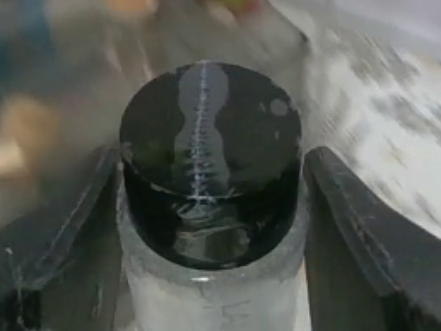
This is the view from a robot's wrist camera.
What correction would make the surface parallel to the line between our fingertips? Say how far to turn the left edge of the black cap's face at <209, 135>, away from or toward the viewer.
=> Turn it toward the viewer by 1 degree
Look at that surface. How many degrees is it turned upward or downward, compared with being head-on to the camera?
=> Upward by 36 degrees
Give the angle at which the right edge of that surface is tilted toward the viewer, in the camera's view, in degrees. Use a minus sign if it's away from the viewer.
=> 2
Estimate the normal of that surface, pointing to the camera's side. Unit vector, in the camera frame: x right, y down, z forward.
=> x=-0.02, y=-0.56, z=-0.83
